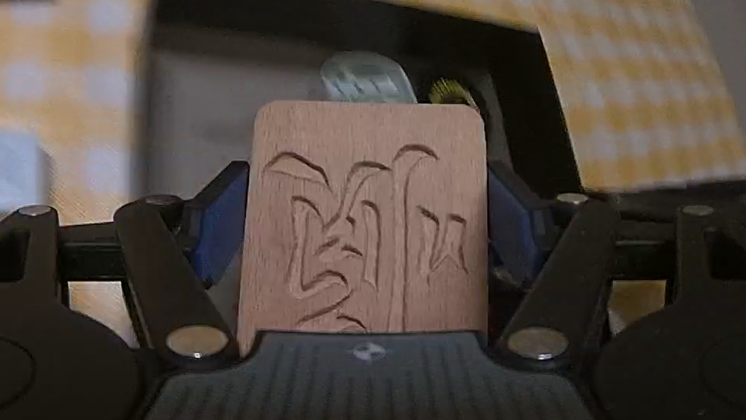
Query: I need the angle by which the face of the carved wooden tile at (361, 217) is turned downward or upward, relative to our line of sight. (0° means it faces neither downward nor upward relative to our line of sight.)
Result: 10° upward
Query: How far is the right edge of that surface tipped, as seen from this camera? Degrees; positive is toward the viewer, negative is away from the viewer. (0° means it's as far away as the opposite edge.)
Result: -2
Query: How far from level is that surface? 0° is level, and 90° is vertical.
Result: 23°
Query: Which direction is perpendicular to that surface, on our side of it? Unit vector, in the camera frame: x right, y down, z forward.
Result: [0.05, -0.19, -0.98]
